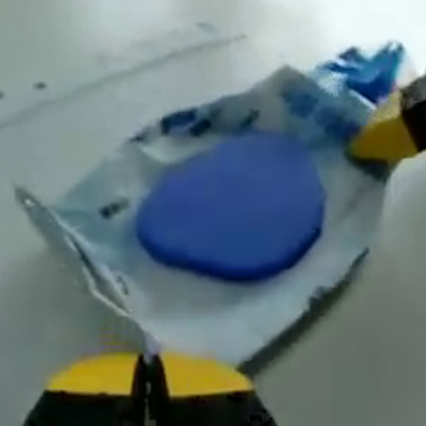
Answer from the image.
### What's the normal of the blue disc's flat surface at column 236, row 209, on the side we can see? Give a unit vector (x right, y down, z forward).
x=0.13, y=-0.63, z=-0.76

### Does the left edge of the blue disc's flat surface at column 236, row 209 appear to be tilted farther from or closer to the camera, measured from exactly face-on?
Closer.

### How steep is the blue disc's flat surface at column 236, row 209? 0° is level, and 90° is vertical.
2 deg.

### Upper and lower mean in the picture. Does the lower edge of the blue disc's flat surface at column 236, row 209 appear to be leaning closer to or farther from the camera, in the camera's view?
Closer.

